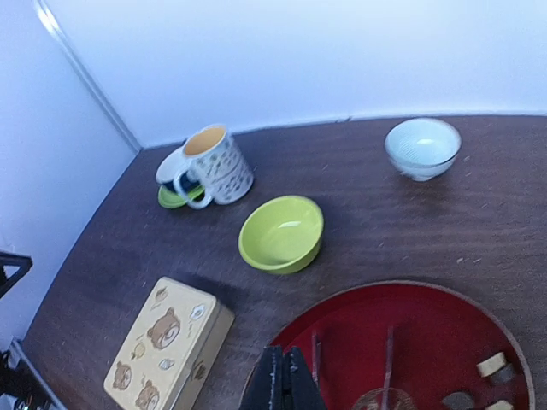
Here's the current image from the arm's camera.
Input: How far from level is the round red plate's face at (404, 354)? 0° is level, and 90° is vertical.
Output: 1 degree.
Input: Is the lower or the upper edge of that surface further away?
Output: The upper edge.
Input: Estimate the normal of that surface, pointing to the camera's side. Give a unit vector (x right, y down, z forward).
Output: [-0.35, -0.64, -0.69]
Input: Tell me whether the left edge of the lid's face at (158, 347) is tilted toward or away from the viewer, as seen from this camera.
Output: Away from the viewer.
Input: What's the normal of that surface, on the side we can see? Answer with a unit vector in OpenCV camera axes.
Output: [-0.36, -0.65, -0.67]
